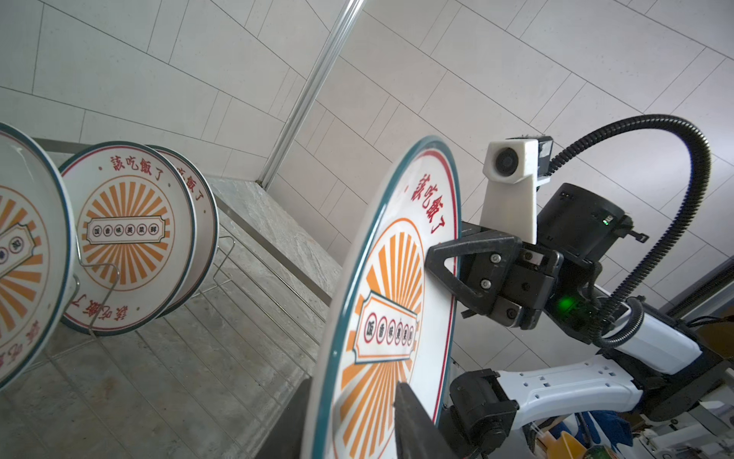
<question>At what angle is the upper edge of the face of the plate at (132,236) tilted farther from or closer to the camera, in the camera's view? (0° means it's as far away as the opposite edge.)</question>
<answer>8 degrees farther from the camera</answer>
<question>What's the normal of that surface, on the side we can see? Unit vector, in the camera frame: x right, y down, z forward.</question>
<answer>[-0.04, -0.13, -0.99]</answer>
